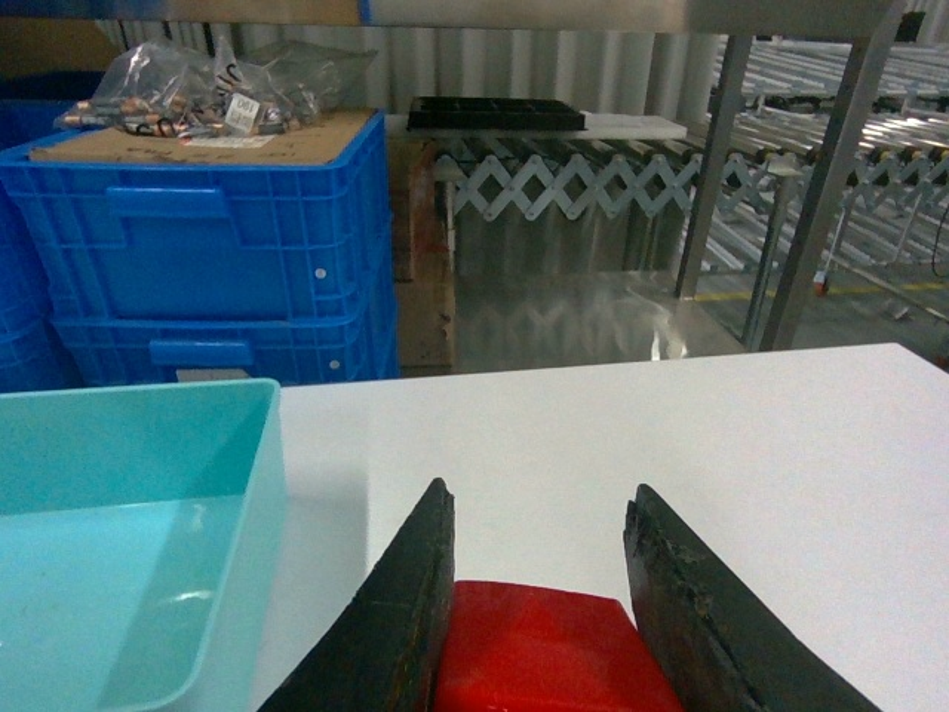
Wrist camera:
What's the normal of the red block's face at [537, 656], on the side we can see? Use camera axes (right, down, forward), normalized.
[0.02, -0.98, -0.20]
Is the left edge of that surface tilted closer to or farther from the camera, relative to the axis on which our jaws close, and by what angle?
0°
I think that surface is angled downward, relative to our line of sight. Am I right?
No
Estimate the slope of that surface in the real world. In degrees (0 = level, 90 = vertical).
19°
